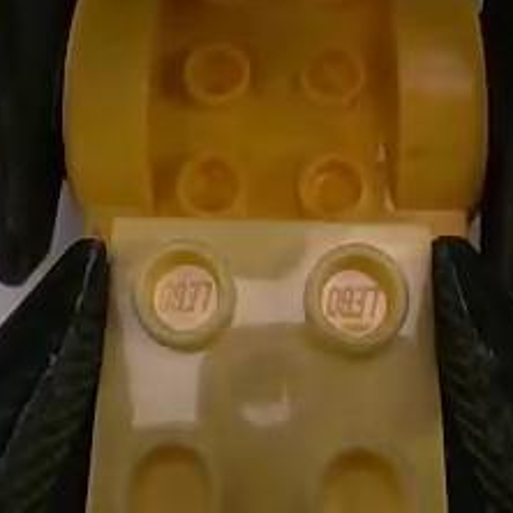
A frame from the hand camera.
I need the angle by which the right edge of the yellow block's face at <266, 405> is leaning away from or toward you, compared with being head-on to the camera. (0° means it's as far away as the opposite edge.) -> 1 deg toward
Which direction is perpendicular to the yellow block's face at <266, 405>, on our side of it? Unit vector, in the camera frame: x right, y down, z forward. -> [-0.03, -0.07, -1.00]
